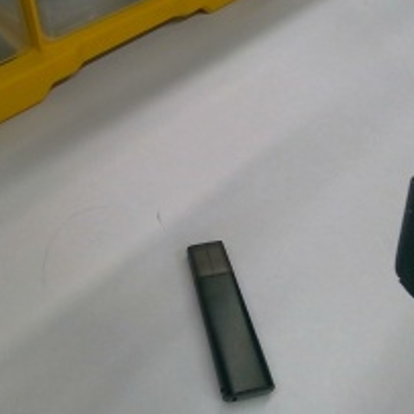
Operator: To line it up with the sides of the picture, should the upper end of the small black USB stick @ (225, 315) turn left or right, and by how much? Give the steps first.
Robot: Ends: upper (202, 243); lower (251, 396)
Result: turn it 18 deg right
